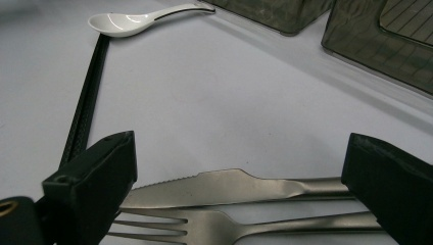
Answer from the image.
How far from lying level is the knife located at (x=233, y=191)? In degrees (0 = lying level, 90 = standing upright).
1 degree
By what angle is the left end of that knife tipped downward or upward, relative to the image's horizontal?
2 degrees down
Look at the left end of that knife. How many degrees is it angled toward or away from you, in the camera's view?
4 degrees away
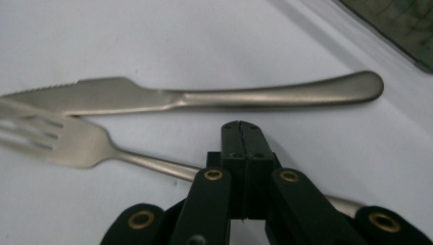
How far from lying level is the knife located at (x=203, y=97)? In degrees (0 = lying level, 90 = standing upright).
1 degree
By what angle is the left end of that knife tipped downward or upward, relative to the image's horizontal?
1 degree down
